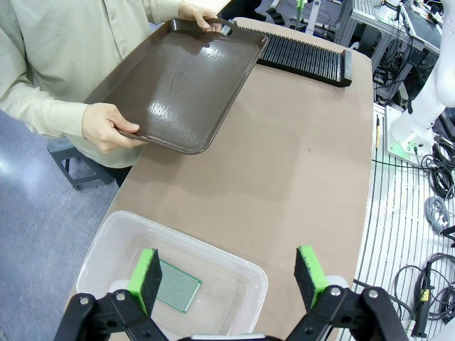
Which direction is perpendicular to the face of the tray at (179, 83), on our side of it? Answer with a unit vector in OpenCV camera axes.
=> (-0.01, -0.48, -0.88)
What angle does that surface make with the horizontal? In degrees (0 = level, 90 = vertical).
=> 3°.
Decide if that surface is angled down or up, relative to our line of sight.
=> Up.
